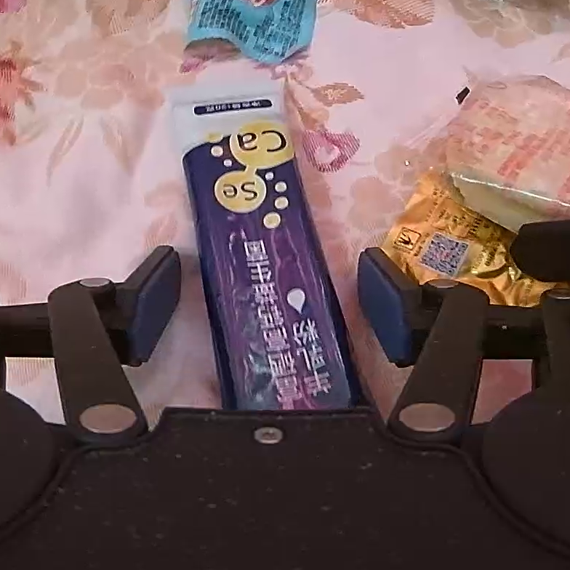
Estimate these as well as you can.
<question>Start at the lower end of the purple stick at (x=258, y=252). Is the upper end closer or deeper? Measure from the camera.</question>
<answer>deeper</answer>
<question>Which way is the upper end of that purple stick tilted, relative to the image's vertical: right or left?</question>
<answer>left</answer>
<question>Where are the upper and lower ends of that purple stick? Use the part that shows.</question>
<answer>(x=223, y=80) and (x=295, y=422)</answer>
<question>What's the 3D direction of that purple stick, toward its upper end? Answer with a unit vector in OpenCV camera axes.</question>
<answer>[-0.20, -0.87, 0.46]</answer>
